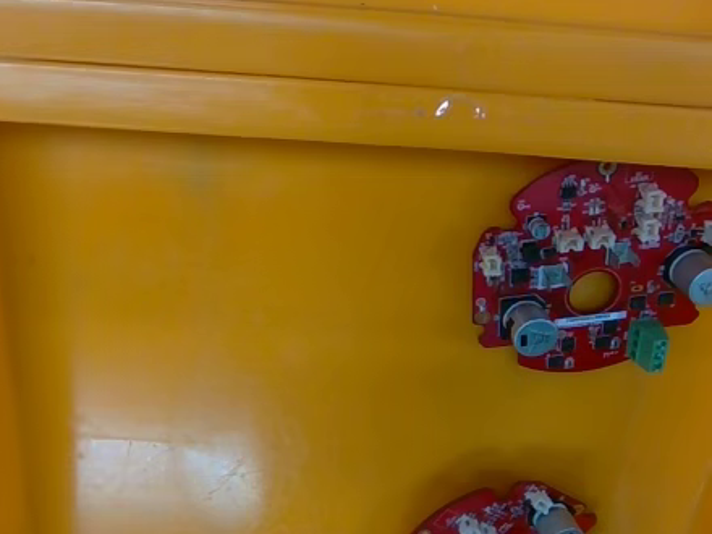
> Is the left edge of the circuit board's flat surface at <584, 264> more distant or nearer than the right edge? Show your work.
Normal (right, down, forward): x=0.10, y=0.47, z=-0.88
Result: nearer
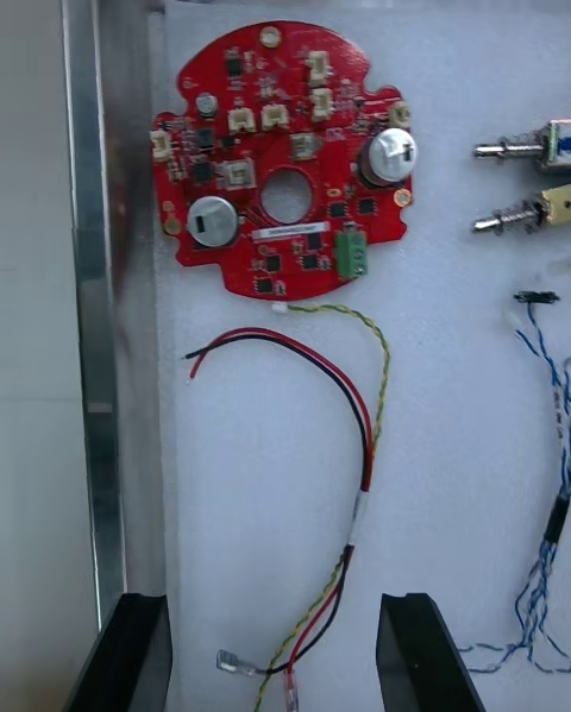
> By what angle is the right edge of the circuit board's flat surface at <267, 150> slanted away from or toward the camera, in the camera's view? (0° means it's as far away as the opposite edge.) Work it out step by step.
Normal (right, down, forward): x=0.08, y=0.27, z=-0.96
Result: away by 3 deg
